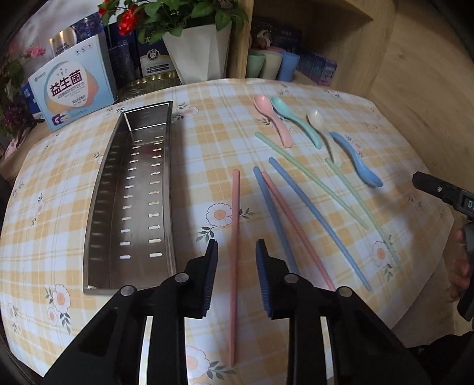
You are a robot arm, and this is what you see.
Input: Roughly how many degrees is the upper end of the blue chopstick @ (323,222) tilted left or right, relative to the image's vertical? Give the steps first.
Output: Ends: upper (269,157); lower (370,290)
Result: 37 degrees left
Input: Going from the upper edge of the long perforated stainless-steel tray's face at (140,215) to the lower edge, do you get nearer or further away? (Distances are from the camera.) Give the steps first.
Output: Normal (right, down, forward): x=0.08, y=-0.56, z=-0.82
Result: Nearer
